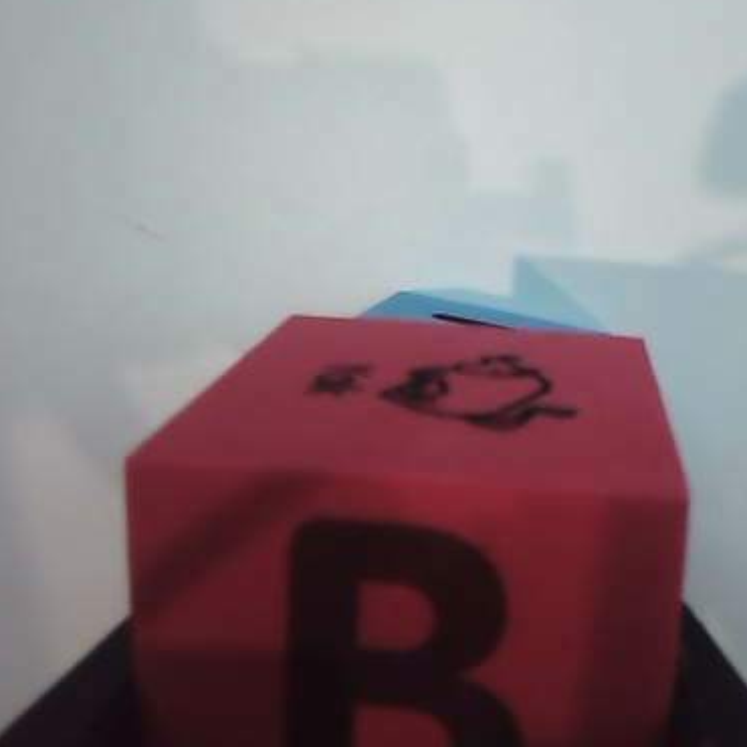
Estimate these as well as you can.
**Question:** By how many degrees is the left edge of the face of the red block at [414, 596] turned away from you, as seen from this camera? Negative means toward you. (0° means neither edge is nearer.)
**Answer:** 8

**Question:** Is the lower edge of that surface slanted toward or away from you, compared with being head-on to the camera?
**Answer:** Away.

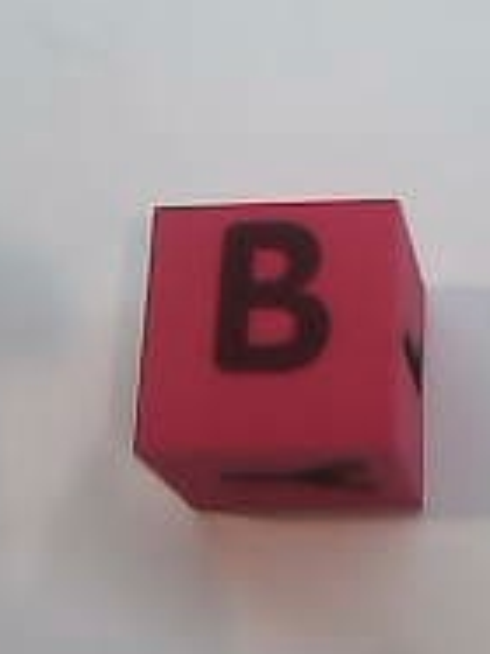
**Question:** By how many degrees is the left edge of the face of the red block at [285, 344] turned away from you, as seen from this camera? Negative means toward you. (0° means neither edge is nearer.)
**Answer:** 12

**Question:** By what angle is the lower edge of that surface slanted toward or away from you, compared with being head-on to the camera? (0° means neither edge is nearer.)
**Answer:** Toward by 21°.

